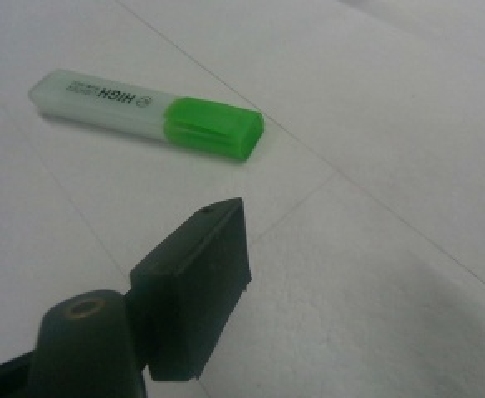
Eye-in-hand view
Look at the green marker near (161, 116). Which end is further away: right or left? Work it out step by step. Ends: left (30, 85); right (261, 139)
Axis, right to left (right, down, forward): (-0.86, -0.24, 0.45)
Result: the left end
